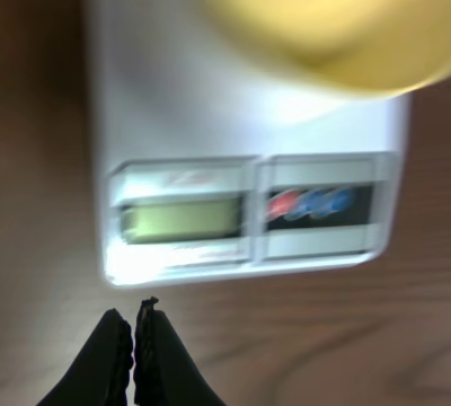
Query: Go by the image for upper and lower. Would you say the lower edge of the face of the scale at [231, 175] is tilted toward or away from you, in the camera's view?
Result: Away from me
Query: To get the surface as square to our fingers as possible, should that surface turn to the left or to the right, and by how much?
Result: Turn it to the left by 8°
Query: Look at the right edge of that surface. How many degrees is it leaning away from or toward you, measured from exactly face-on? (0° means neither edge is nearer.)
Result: Away from me by 23°
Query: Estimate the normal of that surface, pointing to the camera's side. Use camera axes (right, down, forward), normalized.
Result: [0.36, 0.25, -0.90]
